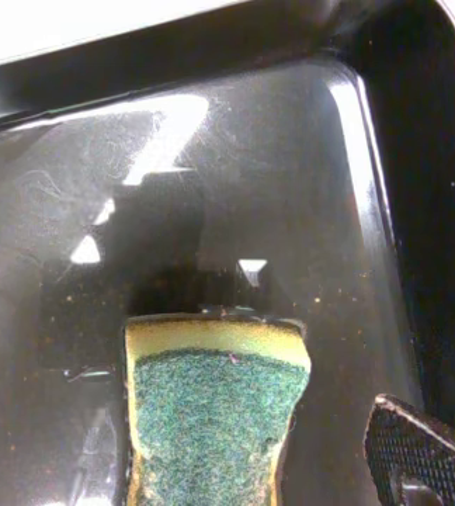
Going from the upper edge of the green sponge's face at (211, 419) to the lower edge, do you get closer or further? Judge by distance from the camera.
further
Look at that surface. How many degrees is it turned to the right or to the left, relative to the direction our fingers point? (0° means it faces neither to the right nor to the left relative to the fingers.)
2 deg to the left
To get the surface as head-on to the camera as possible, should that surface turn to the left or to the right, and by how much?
turn it 6 deg to the left
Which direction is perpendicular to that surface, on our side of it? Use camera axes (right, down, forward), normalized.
[0.14, 0.11, -0.98]
